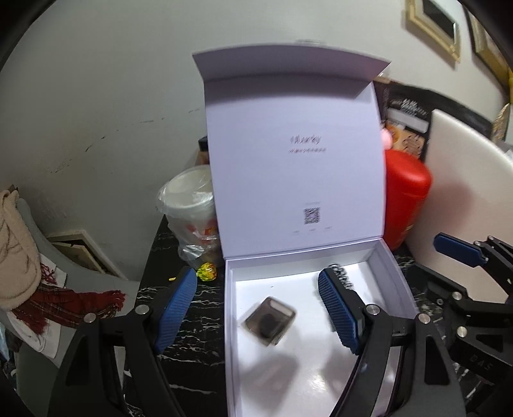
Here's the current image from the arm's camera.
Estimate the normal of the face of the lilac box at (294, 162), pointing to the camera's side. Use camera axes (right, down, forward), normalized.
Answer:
(0.02, 0.19, -0.98)
